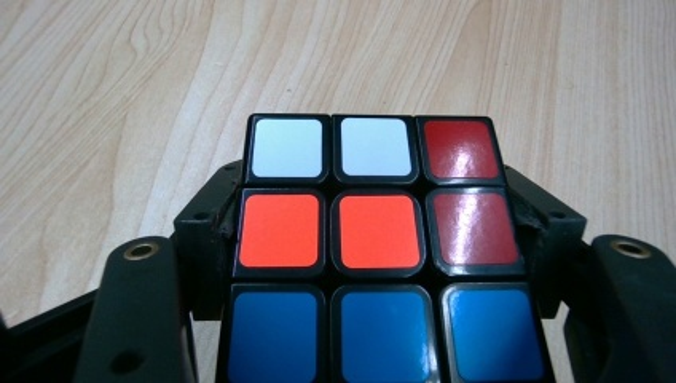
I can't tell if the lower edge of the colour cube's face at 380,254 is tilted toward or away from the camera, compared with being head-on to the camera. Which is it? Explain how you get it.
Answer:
Normal (right, down, forward): x=-0.01, y=-0.51, z=-0.86
Result: Toward the camera
